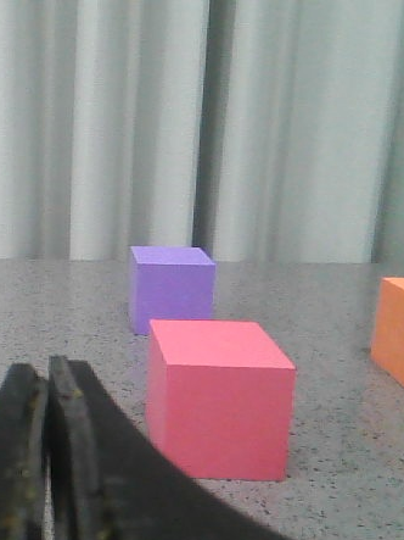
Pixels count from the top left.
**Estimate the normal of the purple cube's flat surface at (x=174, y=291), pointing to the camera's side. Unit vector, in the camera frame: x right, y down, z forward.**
x=0.22, y=0.30, z=-0.93

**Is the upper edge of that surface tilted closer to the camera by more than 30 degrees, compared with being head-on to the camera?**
no

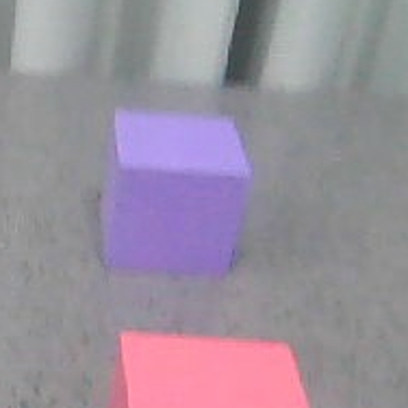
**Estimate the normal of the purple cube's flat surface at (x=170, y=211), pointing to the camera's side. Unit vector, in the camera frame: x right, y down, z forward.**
x=0.13, y=0.52, z=-0.84

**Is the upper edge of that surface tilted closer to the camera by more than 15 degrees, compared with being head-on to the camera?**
yes

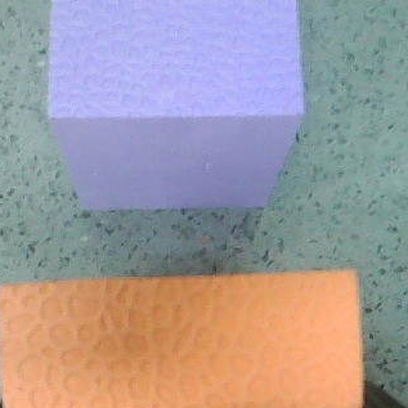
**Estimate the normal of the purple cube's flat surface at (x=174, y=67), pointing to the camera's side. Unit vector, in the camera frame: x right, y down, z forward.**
x=0.04, y=-0.36, z=-0.93

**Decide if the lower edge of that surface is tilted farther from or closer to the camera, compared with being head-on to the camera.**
closer to the camera

